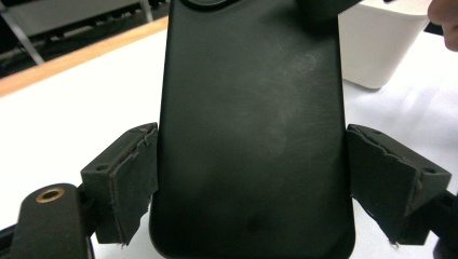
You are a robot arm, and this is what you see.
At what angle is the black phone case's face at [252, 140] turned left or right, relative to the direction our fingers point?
2° right.

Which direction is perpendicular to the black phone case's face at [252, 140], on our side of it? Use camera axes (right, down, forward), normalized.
x=0.04, y=-0.16, z=-0.99

